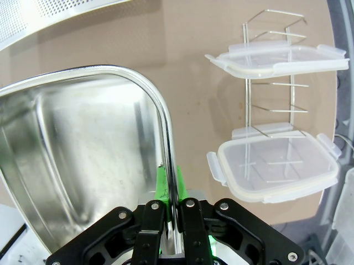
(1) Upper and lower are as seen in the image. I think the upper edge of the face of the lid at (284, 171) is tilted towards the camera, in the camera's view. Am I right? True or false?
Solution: False
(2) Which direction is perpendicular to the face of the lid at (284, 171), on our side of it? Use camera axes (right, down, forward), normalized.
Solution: (-0.13, -0.92, -0.36)
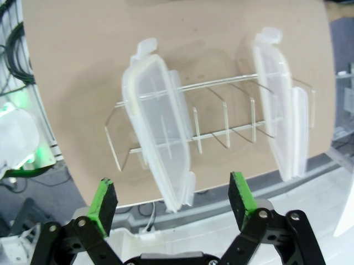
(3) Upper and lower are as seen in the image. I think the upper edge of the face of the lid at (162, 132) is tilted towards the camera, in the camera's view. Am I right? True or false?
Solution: False
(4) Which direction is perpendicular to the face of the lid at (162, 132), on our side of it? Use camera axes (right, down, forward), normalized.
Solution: (0.97, -0.17, -0.20)
